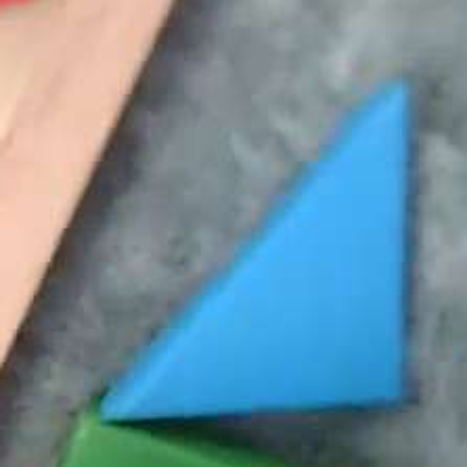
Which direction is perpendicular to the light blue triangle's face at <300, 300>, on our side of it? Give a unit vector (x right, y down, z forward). [0.06, 0.20, -0.98]
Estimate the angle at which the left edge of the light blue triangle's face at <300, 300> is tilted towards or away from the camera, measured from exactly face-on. Towards by 7°
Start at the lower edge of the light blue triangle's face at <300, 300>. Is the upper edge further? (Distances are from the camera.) No
